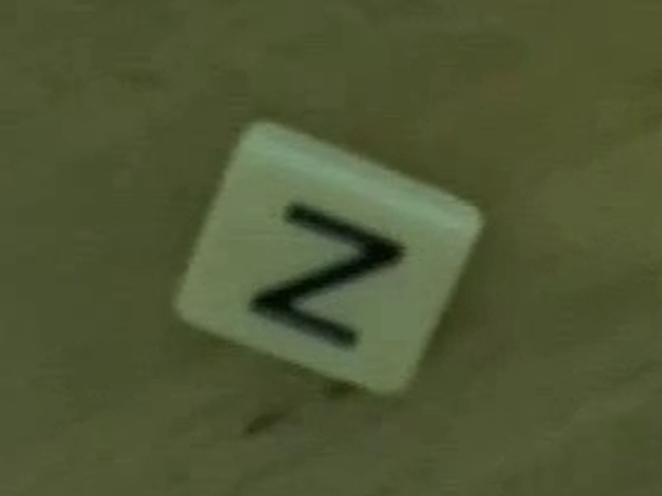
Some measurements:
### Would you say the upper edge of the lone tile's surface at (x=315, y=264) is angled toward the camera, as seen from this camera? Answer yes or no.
Yes

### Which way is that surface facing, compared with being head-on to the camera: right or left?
Left

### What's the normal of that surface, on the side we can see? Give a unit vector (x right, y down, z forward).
(-0.27, 0.46, -0.85)

